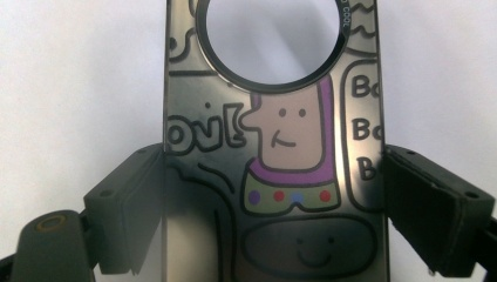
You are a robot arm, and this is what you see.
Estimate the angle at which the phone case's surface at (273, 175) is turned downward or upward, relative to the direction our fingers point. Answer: Up by 21°.
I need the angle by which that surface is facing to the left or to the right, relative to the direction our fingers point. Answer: Left by 2°.
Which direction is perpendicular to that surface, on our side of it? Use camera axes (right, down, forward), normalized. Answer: [-0.03, -0.06, -1.00]
